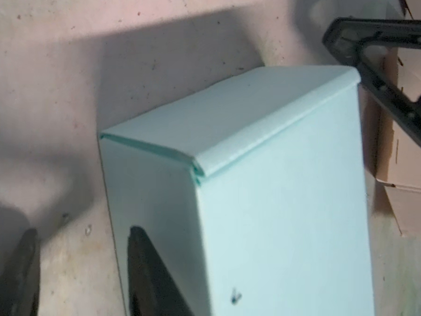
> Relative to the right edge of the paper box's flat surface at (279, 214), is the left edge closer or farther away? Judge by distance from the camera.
closer
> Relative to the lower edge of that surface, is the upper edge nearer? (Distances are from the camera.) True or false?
true
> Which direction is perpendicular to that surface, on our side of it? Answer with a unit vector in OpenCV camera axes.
(0.80, 0.21, -0.55)
